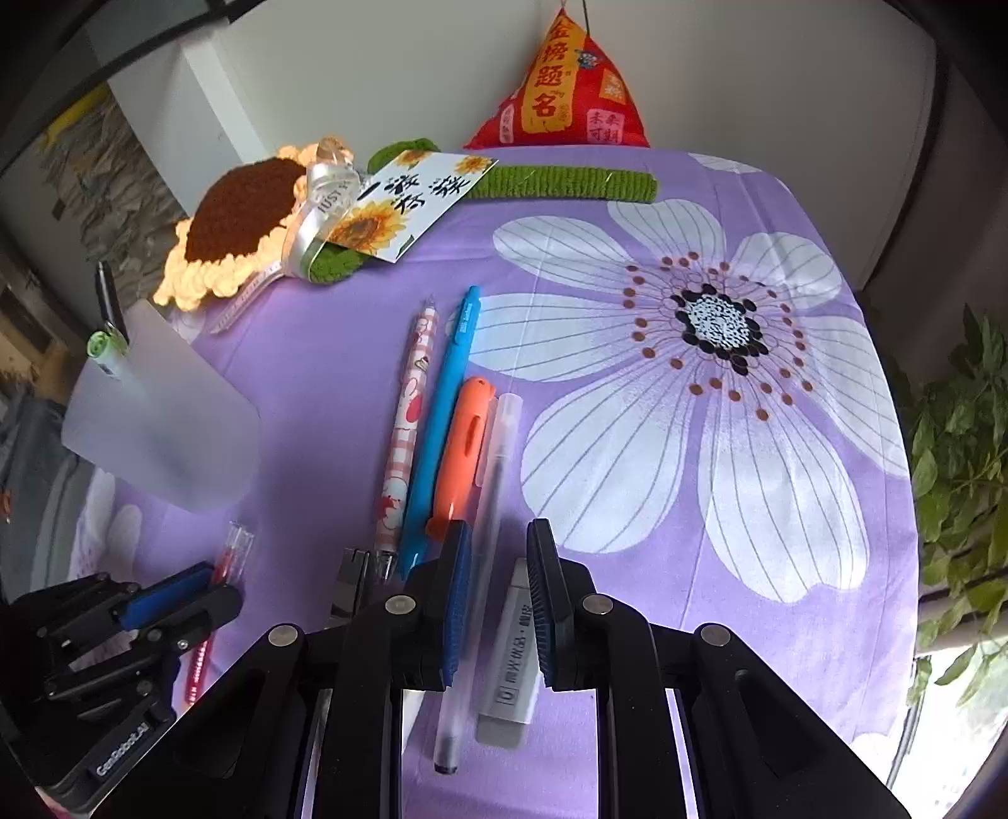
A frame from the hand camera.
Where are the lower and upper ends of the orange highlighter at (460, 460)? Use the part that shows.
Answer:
(441, 542) and (480, 377)
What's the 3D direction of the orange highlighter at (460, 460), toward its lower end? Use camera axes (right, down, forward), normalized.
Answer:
[-0.19, 0.90, -0.40]
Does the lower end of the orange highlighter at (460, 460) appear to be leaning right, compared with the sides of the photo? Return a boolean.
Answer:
false
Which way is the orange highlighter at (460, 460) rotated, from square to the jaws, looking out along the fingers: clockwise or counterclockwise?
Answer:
clockwise
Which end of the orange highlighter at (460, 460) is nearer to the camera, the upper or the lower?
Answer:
the lower end
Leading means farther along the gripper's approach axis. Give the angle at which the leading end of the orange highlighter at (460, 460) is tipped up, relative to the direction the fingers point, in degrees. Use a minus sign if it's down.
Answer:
54
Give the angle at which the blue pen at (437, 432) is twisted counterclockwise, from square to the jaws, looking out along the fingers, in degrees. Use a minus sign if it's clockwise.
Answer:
-12
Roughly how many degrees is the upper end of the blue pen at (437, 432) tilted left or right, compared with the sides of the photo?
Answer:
14° right
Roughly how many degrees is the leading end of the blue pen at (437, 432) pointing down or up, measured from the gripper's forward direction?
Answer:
50° up
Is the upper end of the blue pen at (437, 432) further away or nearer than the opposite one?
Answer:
further away
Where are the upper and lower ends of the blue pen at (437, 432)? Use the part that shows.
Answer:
(476, 286) and (404, 579)
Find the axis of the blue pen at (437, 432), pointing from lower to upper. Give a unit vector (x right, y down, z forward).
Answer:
[0.15, -0.87, 0.46]
